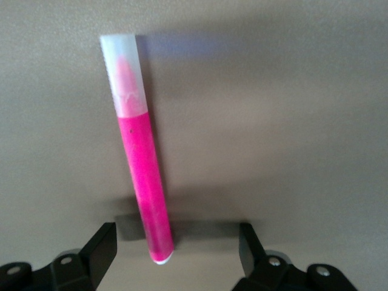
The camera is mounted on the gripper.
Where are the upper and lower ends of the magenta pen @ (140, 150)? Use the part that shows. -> (114, 34) and (166, 262)
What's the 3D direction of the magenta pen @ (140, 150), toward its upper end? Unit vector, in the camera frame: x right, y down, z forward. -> (-0.13, -0.93, -0.34)
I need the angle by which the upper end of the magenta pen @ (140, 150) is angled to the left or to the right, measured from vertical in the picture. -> Left by 13°.
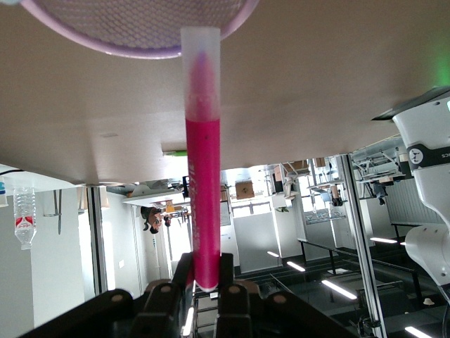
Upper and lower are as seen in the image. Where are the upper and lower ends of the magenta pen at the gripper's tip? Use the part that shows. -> (200, 27) and (207, 291)
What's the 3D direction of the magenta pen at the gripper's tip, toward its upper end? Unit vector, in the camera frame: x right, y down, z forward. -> (0.01, -0.92, -0.38)
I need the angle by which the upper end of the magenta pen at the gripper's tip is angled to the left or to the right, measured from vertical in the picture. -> Left by 1°.
